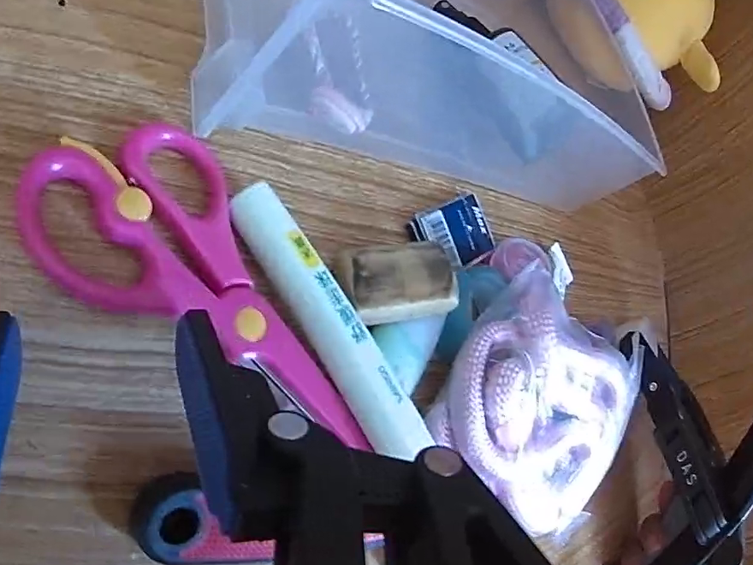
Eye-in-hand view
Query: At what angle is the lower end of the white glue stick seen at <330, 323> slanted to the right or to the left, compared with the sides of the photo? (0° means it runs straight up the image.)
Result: 32° to the right
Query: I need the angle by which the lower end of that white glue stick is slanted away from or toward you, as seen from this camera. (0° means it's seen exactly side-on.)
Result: 6° away from me
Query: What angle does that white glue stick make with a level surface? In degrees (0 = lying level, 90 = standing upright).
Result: 7°
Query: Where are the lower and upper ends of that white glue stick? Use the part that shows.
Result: <410, 460> and <242, 190>
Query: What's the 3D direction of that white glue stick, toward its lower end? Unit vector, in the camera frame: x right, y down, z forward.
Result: [0.56, 0.82, 0.08]
